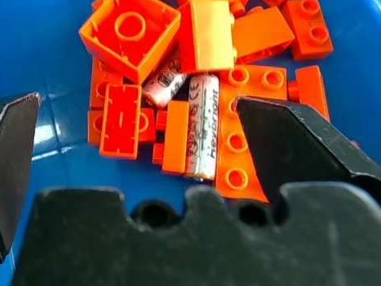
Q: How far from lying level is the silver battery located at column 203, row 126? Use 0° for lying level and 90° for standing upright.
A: 0°
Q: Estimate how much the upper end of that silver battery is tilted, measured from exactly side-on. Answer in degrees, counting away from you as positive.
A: 16
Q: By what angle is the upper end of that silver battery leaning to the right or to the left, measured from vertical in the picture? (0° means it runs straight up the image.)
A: 5° to the right
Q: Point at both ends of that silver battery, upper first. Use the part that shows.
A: column 207, row 74 and column 199, row 179
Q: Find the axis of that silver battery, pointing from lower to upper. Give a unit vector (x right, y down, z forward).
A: x=0.10, y=-0.97, z=0.21
